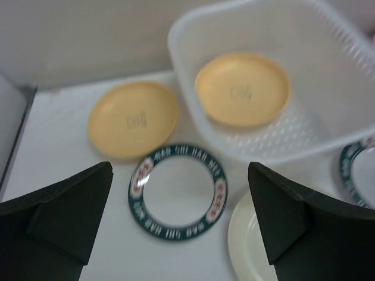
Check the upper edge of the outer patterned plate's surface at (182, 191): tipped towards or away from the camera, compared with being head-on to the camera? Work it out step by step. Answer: Normal (right, down, forward): x=-0.13, y=-0.48, z=-0.87
Result: Away from the camera
